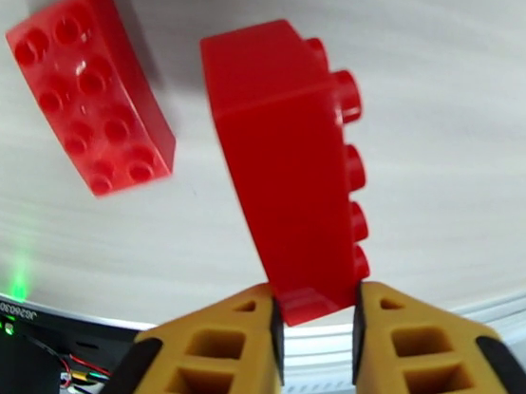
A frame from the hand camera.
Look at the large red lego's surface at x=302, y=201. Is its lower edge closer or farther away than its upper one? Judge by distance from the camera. Farther away.
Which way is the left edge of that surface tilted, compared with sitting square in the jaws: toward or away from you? Toward me.
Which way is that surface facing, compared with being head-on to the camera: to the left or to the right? To the right.
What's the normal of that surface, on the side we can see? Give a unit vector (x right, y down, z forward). [0.11, 0.62, -0.78]
